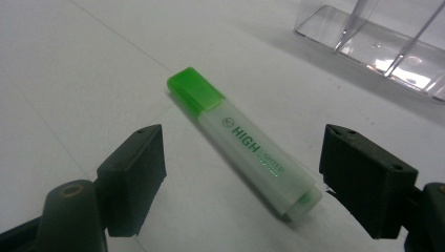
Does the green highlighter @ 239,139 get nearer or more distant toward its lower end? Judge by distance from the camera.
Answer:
nearer
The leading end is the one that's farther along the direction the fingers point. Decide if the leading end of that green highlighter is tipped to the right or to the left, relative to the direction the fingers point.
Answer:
left
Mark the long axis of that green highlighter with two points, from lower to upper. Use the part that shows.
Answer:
309,211 and 175,72
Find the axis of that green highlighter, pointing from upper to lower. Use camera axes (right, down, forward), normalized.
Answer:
x=0.62, y=0.66, z=-0.43
